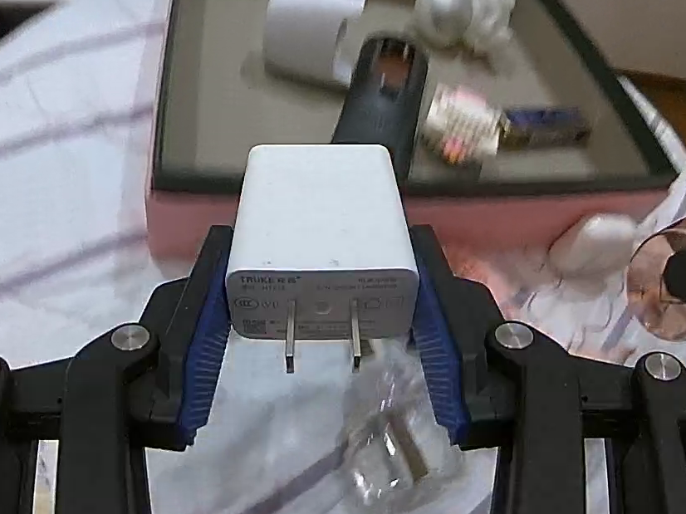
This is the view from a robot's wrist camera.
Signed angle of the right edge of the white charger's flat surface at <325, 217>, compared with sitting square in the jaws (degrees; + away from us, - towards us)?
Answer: -4
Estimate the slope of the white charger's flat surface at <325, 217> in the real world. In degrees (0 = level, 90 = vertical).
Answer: 20 degrees
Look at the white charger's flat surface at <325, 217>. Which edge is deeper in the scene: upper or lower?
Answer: upper
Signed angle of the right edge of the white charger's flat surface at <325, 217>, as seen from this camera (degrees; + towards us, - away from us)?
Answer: 4
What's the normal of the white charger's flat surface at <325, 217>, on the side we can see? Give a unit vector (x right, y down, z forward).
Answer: [-0.02, -0.64, -0.77]
